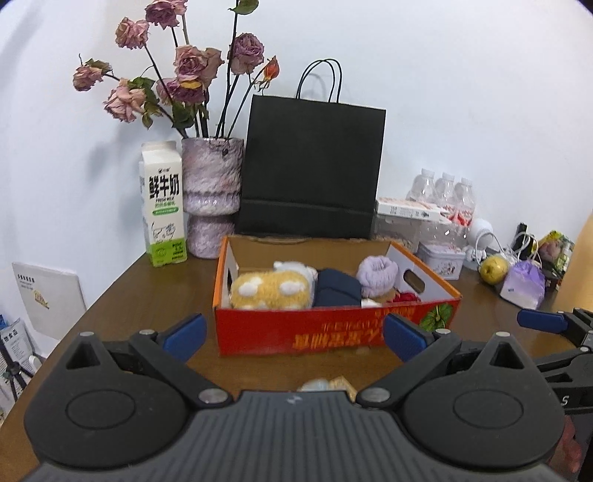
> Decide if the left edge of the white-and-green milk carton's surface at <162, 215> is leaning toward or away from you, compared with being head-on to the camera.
Toward me.
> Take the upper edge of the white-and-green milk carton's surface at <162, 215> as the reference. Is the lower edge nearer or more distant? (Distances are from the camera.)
More distant.
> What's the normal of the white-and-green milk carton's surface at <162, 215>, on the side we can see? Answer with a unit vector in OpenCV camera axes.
(0.64, 0.30, -0.71)
